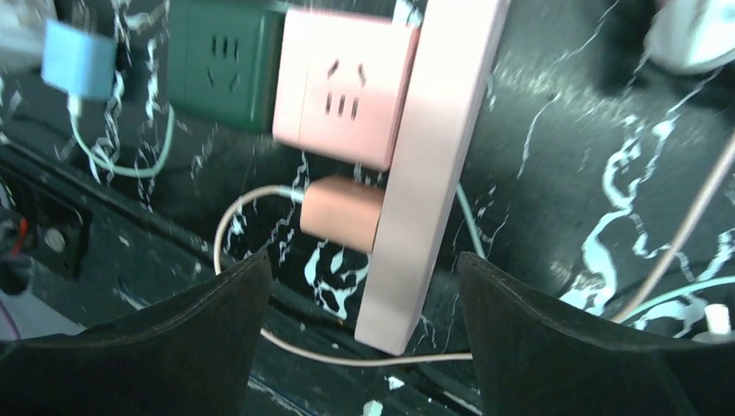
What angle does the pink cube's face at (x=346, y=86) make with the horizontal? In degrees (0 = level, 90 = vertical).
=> 6 deg.
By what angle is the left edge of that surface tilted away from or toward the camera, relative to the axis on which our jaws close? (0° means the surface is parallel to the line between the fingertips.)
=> Away by 20 deg.
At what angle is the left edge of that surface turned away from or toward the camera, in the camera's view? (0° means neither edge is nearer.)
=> Away by 22 deg.
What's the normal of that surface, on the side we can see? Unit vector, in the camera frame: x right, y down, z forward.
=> x=-0.32, y=0.28, z=-0.90
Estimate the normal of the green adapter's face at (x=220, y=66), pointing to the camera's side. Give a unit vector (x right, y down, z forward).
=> x=-0.32, y=0.20, z=-0.93
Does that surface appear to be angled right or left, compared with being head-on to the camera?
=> Left.
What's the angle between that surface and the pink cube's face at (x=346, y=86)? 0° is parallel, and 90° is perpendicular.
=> 5 deg.
